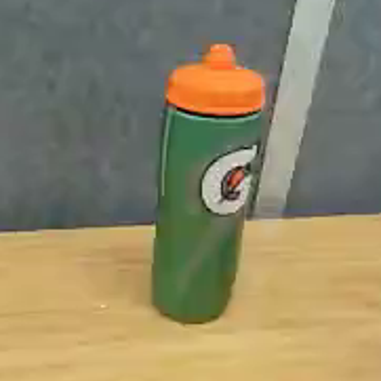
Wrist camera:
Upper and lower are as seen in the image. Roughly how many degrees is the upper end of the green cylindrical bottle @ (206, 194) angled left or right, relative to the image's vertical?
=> 6 degrees right
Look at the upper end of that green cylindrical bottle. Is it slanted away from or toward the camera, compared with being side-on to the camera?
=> toward the camera
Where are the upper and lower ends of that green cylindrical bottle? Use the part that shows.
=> (221, 45) and (193, 324)
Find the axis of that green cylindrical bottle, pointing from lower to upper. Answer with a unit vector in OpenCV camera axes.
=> [0.06, -0.91, -0.42]
